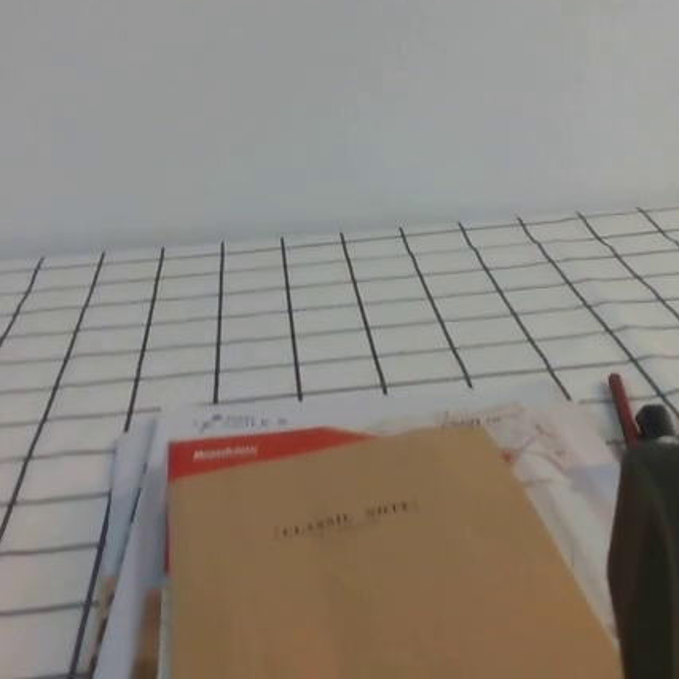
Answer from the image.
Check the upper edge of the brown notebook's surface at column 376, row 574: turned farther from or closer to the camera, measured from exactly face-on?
Farther.
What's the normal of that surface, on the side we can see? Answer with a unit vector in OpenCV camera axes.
(-0.10, -0.89, -0.45)
